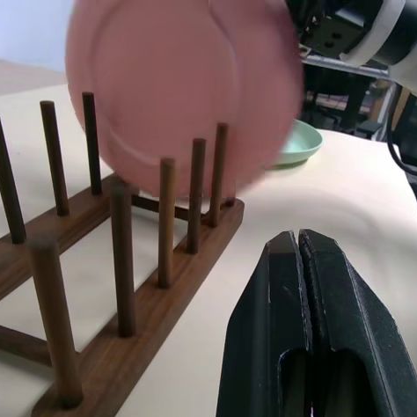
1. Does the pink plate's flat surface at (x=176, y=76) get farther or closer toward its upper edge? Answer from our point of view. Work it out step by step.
Normal (right, down, forward): (-0.41, 0.44, -0.80)
Result: Closer
